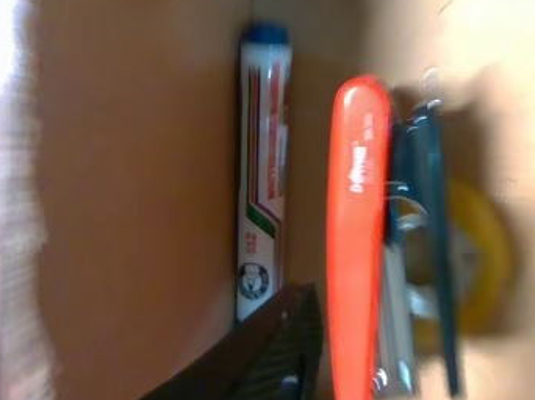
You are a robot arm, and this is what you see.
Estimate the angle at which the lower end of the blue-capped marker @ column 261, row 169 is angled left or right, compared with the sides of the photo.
2 degrees left
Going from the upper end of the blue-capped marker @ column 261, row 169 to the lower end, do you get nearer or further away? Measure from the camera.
further away
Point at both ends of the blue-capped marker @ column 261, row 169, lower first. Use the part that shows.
column 257, row 324 and column 265, row 21
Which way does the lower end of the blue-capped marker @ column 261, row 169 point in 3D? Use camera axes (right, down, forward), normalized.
[-0.01, 0.96, 0.28]
